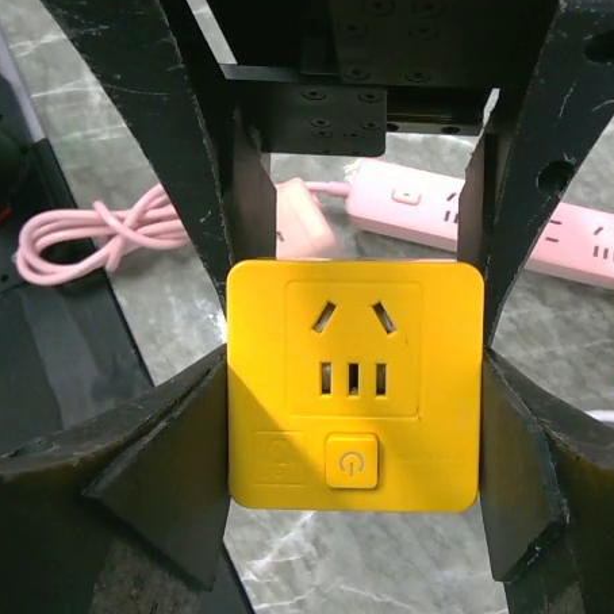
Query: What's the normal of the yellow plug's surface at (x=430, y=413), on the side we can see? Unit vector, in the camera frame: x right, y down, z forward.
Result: x=-0.14, y=0.02, z=-0.99
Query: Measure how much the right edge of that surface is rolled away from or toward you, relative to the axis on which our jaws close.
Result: 0°
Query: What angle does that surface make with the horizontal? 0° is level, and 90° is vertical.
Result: 15°
